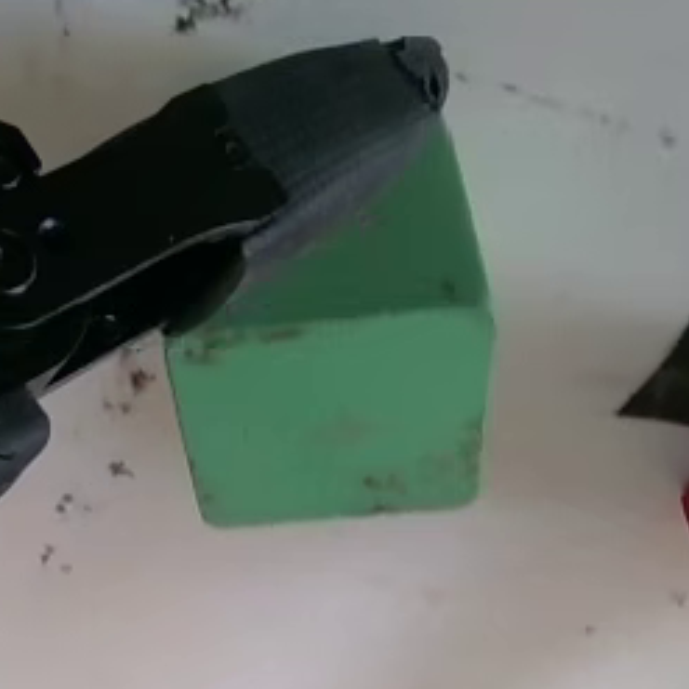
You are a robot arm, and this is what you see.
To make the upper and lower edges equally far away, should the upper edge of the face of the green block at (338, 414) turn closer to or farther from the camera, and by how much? turn it 47 degrees farther from the camera
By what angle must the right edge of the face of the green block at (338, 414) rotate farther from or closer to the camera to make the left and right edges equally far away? turn it 8 degrees closer to the camera
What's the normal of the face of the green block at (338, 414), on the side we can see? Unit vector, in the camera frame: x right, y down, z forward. x=0.11, y=0.68, z=-0.72
